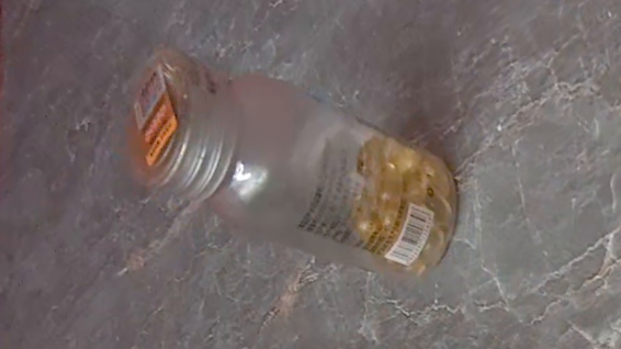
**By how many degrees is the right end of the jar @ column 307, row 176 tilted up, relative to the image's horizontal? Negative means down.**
-23

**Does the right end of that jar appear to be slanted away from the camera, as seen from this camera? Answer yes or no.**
yes

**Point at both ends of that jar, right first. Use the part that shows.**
column 452, row 236 and column 130, row 102

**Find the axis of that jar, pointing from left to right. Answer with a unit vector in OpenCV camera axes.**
(0.88, 0.31, 0.37)

